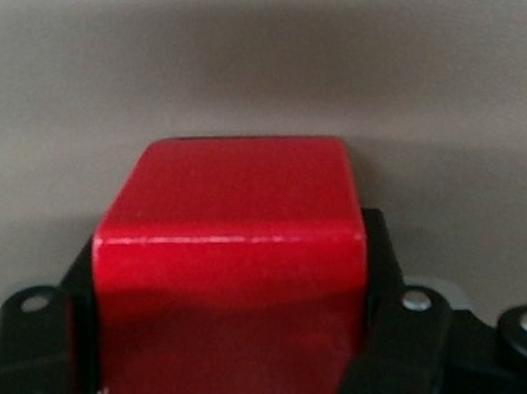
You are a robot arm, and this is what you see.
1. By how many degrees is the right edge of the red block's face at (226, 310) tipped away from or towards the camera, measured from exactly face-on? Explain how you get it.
Normal (right, down, forward): (-0.02, 0.44, -0.90)
Result: 5 degrees towards
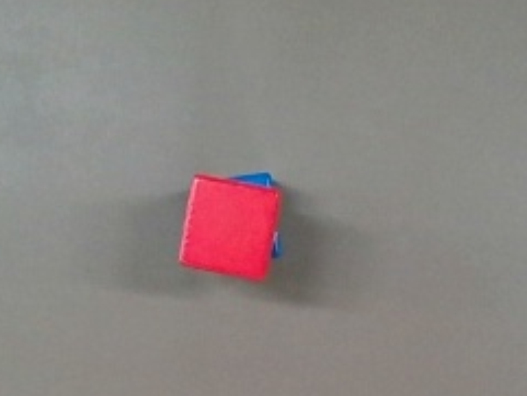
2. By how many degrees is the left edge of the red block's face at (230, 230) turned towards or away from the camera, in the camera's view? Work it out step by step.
Normal (right, down, forward): (-0.09, -0.04, -1.00)
Result: 7 degrees away
